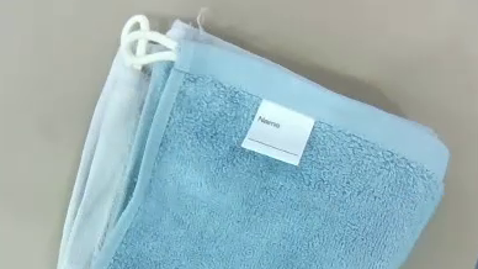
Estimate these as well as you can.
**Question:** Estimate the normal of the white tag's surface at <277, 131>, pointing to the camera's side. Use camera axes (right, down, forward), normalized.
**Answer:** [-0.07, -0.14, -0.99]

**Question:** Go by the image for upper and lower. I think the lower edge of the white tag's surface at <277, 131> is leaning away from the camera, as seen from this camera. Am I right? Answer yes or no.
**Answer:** no

